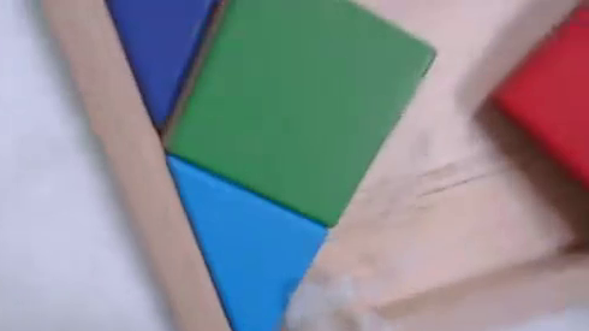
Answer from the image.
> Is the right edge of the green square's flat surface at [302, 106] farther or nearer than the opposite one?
Farther.
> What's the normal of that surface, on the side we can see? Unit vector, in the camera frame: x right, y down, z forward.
[0.16, 0.16, -0.97]
